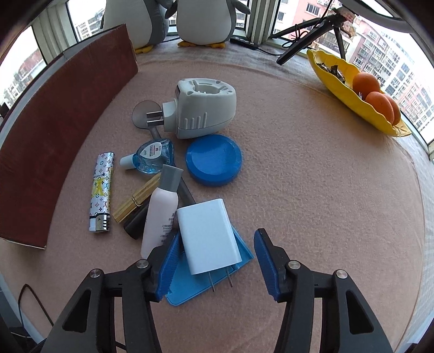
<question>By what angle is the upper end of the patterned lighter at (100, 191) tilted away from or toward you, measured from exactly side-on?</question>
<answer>21° away</answer>
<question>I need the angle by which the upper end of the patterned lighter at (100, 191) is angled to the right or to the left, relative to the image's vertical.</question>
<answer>5° right</answer>
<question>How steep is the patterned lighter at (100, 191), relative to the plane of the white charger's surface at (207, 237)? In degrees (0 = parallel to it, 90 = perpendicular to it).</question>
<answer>2°</answer>
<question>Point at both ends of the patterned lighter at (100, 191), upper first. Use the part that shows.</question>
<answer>(106, 151) and (99, 232)</answer>
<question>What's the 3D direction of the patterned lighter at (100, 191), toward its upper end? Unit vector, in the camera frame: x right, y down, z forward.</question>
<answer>[-0.15, -0.90, 0.40]</answer>
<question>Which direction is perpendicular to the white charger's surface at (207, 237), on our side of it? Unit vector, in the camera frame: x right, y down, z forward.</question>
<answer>[0.06, -0.46, -0.89]</answer>
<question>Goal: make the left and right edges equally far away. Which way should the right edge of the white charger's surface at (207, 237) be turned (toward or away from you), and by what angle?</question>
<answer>0°</answer>
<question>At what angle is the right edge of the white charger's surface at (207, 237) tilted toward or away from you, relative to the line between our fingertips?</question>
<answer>3° away</answer>
